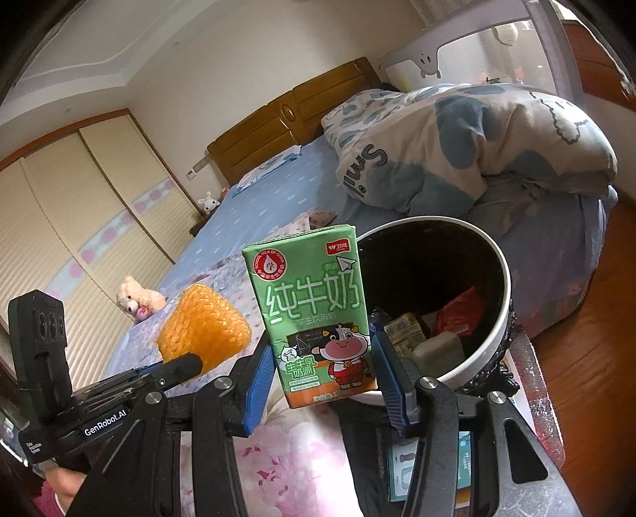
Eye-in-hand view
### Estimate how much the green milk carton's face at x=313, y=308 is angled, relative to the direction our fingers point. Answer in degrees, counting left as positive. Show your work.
Normal (right, down, forward): (0.10, 0.13, -0.99)
Fingers: (0.02, -0.20, 0.98)
Result: -7

